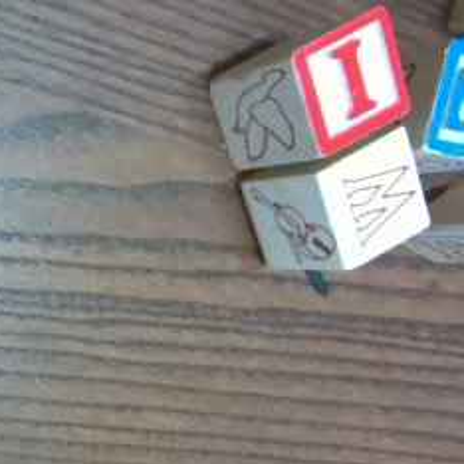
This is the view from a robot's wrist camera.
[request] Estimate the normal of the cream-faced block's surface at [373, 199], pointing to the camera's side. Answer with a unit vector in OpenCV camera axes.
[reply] [0.65, 0.03, -0.76]
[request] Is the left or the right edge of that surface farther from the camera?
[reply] the right edge
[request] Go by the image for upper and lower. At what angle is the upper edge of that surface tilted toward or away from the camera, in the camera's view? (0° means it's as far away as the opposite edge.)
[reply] toward the camera by 1 degree
